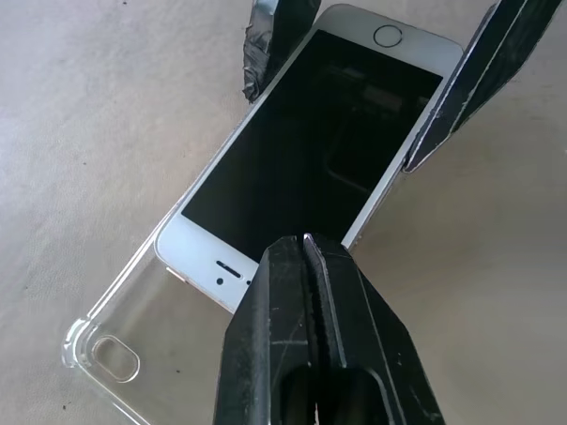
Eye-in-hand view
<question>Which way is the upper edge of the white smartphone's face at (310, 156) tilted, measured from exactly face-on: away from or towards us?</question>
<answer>Away</answer>
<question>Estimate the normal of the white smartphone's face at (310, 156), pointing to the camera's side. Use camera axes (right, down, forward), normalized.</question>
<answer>[-0.07, -0.36, -0.93]</answer>
